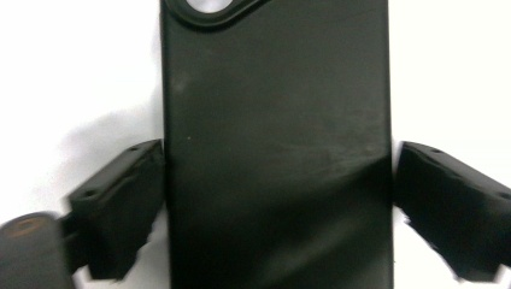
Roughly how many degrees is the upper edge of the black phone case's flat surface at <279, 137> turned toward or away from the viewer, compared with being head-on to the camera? toward the viewer by 2 degrees
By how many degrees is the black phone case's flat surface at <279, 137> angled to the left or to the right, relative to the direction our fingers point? to the right by 1 degree
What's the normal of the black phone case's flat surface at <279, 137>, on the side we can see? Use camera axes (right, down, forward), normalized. x=0.01, y=0.06, z=-1.00
